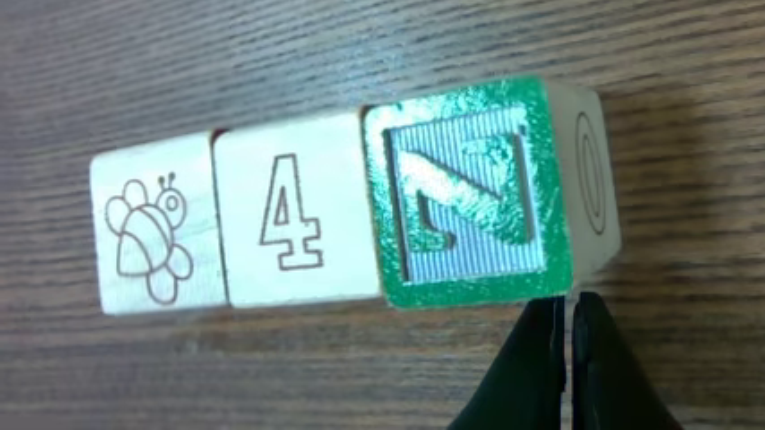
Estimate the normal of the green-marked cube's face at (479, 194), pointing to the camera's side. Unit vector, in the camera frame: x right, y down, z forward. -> (-0.55, 0.12, -0.83)
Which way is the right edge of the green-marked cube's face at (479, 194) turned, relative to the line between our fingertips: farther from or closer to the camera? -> closer to the camera
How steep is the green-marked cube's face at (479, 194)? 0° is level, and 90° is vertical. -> 2°
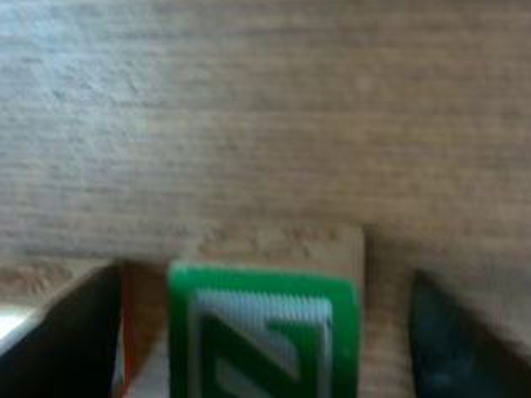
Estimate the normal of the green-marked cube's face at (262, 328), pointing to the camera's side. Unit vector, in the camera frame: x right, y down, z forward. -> (-0.18, 0.32, -0.93)
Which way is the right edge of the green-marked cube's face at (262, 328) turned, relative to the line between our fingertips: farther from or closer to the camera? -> closer to the camera
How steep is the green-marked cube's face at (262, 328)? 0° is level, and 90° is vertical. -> 7°
